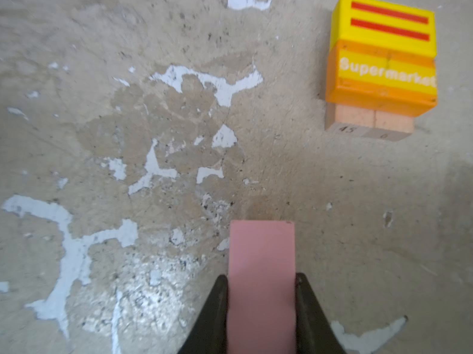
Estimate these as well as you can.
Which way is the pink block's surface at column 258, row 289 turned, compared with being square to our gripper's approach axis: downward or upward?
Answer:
Up
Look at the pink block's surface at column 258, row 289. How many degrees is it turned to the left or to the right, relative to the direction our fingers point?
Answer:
2 deg right
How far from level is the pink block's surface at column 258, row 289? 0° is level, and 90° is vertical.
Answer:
6 deg
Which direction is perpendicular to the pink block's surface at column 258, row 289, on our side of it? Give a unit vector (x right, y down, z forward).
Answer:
x=-0.06, y=-0.26, z=-0.96
